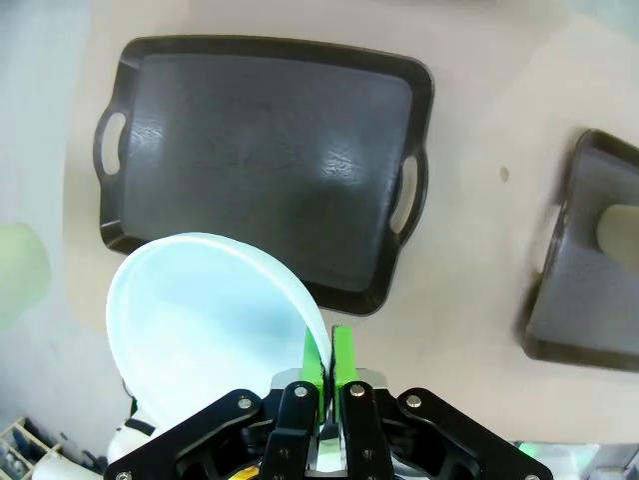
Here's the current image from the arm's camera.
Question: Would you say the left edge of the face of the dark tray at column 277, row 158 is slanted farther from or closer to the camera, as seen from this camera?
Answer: Farther.

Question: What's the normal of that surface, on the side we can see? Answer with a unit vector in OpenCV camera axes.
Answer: (-0.17, 0.22, -0.96)

